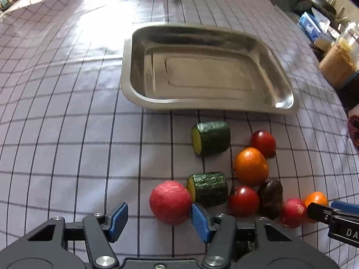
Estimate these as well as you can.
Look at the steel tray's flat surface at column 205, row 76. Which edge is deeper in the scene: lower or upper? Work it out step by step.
Normal (right, down, forward): x=0.14, y=-0.44, z=-0.89
Result: the upper edge
